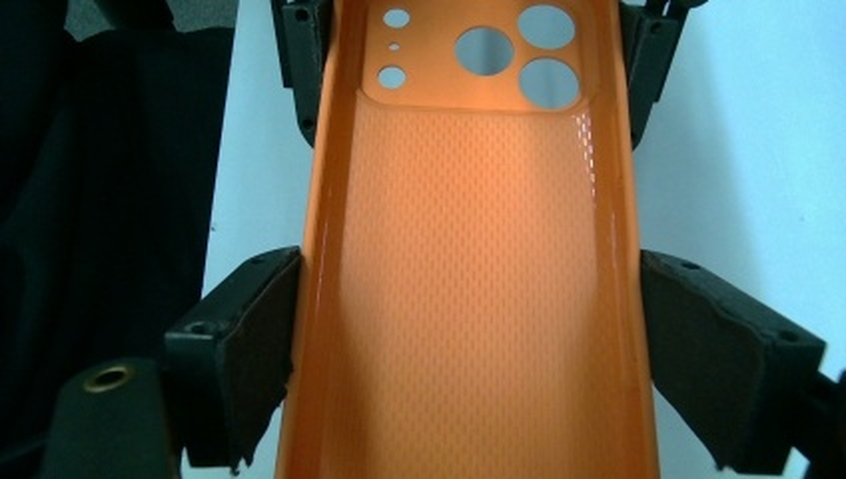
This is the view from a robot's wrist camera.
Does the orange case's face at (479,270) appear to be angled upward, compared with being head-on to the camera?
Yes
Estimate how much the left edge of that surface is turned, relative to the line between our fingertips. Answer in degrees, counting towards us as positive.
-1
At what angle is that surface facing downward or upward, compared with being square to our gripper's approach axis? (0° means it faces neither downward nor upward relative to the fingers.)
33° upward
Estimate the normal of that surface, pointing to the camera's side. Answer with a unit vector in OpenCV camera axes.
(-0.01, -0.27, -0.96)
